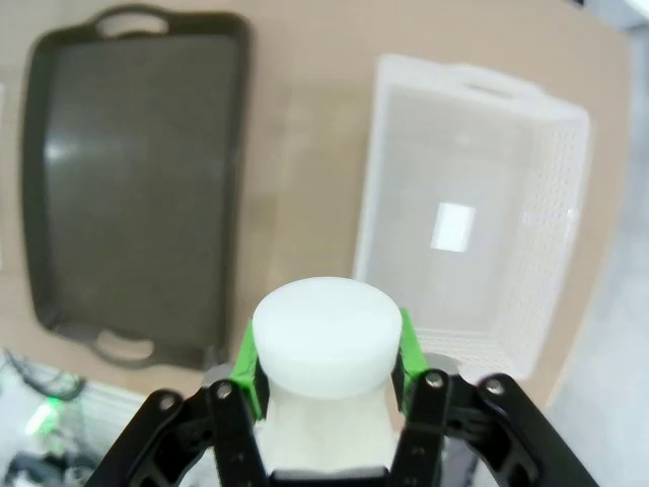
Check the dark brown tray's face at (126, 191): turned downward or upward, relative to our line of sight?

downward

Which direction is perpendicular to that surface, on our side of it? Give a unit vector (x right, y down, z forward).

[0.02, 0.27, -0.96]

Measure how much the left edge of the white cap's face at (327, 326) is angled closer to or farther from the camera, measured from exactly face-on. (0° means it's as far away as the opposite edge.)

1 deg closer to the camera

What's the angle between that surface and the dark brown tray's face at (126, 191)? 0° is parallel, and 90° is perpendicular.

74 deg

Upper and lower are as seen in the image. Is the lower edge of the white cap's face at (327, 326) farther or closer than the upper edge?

closer

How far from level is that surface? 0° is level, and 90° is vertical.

75 deg

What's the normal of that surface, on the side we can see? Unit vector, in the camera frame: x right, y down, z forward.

[0.01, -0.85, -0.52]

